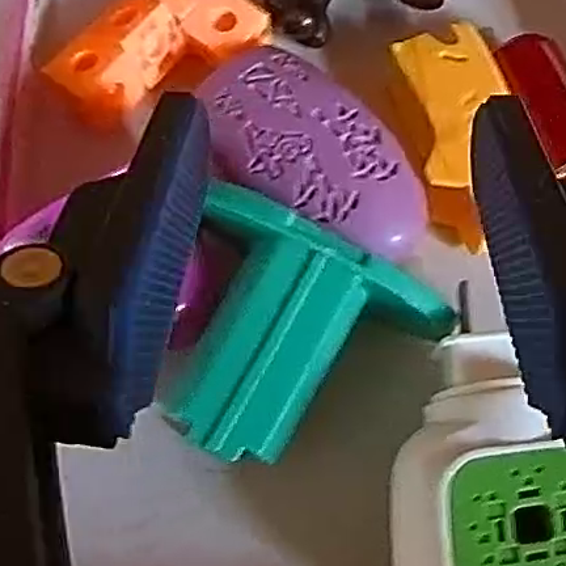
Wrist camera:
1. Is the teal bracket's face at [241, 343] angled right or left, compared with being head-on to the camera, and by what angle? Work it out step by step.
Normal (right, down, forward): x=0.06, y=-0.20, z=-0.98
Result: Right by 1 degree
